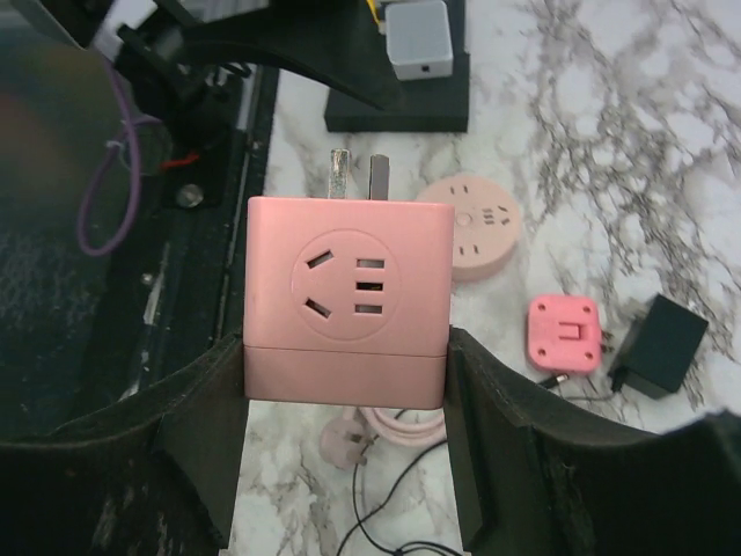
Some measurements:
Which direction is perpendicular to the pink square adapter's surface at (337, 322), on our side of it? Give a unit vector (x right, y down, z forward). (-0.03, 0.05, -1.00)
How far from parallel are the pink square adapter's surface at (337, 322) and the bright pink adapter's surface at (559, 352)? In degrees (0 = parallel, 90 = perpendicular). 31 degrees
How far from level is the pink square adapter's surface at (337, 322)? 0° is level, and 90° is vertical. 30 degrees
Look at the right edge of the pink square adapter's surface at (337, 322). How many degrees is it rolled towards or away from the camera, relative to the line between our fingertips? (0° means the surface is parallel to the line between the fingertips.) 0 degrees
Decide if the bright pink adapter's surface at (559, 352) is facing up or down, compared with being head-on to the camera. up
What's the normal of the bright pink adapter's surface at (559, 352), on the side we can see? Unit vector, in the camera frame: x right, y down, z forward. (-0.19, -0.44, -0.88)
